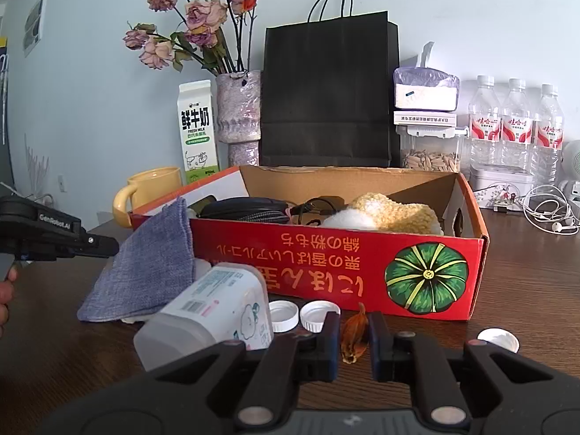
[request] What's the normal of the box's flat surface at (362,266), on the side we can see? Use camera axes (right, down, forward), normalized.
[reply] [-0.38, 0.37, -0.85]
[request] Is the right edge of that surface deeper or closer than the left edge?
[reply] closer
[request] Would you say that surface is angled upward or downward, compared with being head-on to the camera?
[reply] down
